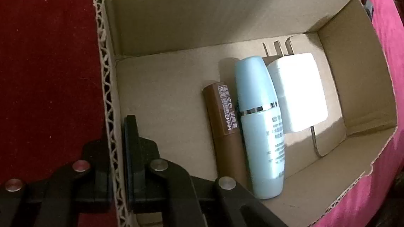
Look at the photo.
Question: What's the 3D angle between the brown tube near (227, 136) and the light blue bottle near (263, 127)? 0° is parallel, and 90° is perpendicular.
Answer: 5 degrees

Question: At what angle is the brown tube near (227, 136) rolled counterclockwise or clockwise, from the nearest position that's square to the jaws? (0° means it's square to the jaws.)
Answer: 13 degrees counterclockwise

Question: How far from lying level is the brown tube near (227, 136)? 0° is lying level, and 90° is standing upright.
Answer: 2 degrees

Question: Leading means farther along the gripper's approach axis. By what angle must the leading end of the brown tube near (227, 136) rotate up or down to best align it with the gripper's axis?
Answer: Turn it 55 degrees down

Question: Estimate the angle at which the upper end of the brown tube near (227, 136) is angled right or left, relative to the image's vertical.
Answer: 12 degrees left

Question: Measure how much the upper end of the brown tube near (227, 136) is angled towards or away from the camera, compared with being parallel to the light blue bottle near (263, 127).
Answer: 1 degree towards

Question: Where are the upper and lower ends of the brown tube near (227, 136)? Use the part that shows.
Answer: (214, 83) and (236, 190)

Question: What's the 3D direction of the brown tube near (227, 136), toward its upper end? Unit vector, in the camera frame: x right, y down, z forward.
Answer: [-0.25, -0.97, 0.05]

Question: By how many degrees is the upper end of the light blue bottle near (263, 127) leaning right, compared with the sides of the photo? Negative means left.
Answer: -7

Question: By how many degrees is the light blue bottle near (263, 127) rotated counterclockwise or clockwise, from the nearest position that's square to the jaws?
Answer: 6 degrees counterclockwise

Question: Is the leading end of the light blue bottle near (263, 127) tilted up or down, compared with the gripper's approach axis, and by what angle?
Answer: 56 degrees up

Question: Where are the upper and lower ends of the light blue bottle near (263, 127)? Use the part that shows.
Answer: (249, 57) and (267, 198)

